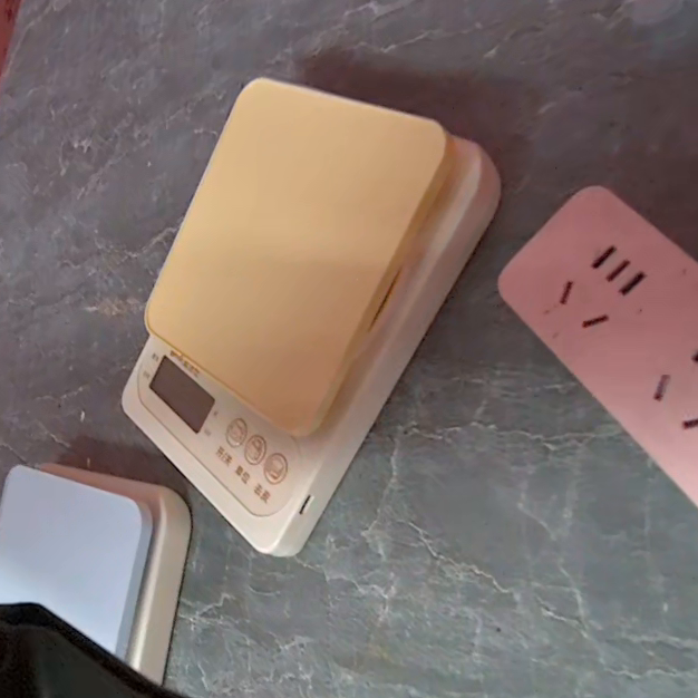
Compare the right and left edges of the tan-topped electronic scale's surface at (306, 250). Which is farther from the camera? The left edge
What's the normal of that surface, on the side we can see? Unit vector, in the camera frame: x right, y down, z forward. x=-0.53, y=-0.25, z=-0.81
